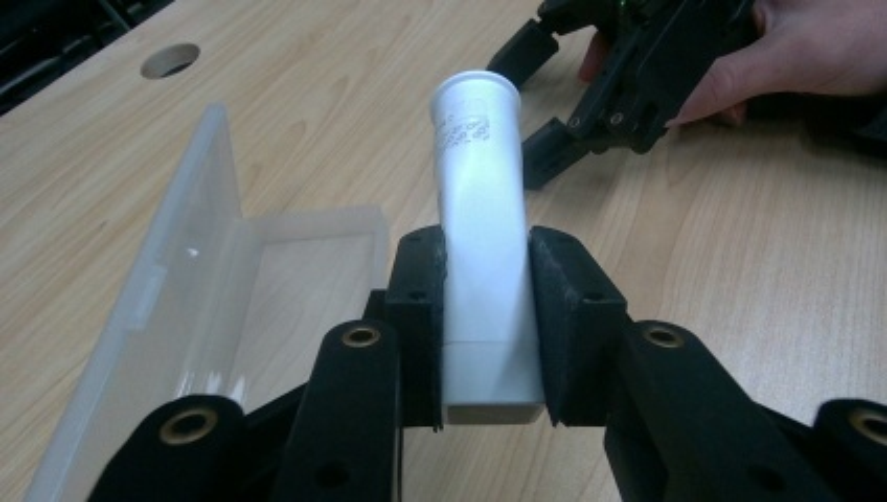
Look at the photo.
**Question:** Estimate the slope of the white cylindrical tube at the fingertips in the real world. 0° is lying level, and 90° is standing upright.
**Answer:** 8 degrees

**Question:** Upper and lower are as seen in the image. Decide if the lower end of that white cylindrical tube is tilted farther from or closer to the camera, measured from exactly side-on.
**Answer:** closer to the camera

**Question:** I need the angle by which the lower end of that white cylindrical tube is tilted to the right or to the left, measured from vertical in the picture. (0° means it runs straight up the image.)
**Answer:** 3 degrees to the right

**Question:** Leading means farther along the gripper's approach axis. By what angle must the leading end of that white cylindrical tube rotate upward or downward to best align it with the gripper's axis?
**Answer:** turn it 46 degrees downward

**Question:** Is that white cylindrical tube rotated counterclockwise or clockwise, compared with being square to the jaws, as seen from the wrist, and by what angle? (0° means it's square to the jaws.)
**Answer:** 1 degree counterclockwise

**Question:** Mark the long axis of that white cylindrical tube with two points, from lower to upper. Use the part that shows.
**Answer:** (x=494, y=423) and (x=475, y=71)

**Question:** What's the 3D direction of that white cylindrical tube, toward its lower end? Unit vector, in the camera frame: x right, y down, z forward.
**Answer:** [0.01, 0.89, -0.45]

